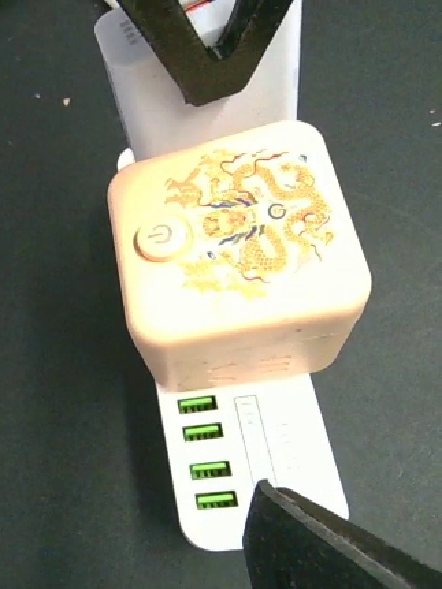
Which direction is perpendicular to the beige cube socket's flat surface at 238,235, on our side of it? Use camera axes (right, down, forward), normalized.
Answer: (-0.03, -0.37, -0.93)
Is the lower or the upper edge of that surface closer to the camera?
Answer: the lower edge
